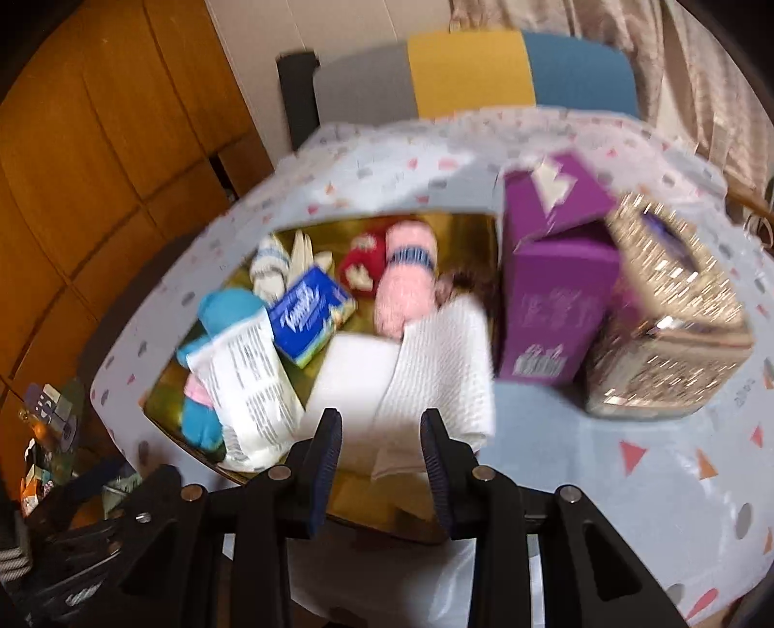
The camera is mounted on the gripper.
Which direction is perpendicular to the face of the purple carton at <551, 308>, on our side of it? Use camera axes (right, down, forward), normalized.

(-0.22, 0.72, -0.65)

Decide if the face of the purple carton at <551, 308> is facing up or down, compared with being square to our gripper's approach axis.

down

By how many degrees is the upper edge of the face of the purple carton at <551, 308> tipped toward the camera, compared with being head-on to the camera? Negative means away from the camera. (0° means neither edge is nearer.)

46

